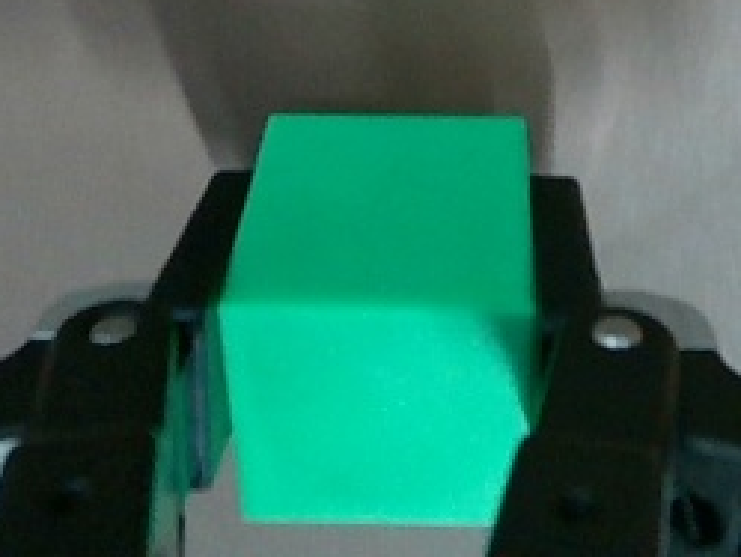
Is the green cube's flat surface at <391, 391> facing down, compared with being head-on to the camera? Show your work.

Normal (right, down, forward): [-0.08, 0.64, -0.76]
Result: yes

